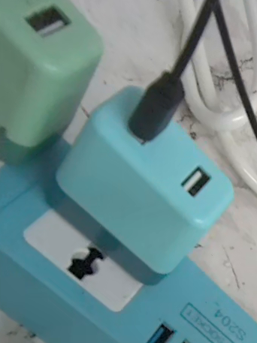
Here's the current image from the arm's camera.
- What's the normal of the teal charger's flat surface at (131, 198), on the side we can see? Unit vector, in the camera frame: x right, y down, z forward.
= (-0.51, 0.46, -0.73)
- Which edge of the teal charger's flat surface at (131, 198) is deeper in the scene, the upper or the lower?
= Lower
